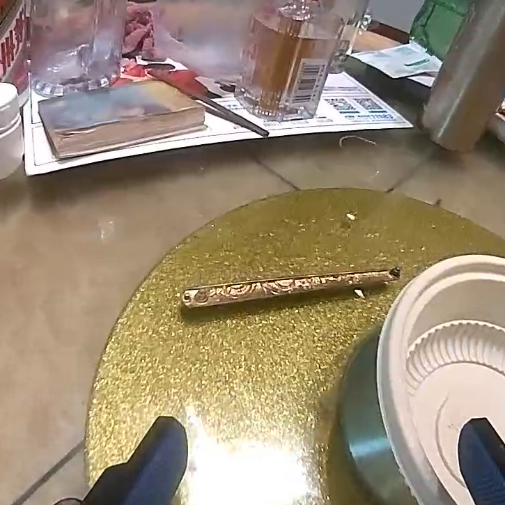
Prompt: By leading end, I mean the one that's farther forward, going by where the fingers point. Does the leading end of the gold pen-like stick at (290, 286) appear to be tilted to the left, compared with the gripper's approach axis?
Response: nope

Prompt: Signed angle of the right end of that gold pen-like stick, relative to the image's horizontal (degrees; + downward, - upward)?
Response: -6

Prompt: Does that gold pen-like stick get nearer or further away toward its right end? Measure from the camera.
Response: further away

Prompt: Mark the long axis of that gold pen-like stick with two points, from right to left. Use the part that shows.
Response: (400, 274) and (181, 299)

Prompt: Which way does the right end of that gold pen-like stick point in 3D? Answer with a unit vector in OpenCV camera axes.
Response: x=0.96, y=-0.08, z=0.28

